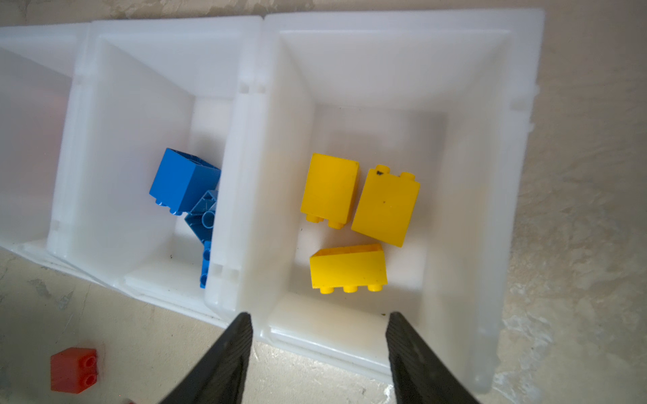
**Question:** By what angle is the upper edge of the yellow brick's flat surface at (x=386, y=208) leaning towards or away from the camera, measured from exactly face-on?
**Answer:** 3 degrees away from the camera

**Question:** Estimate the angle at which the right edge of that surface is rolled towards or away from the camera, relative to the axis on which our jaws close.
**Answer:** 13 degrees towards the camera

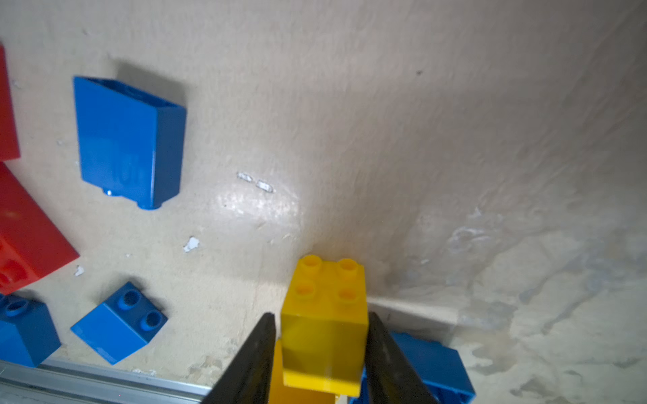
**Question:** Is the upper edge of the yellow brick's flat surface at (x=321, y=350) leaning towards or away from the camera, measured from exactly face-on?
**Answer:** towards the camera

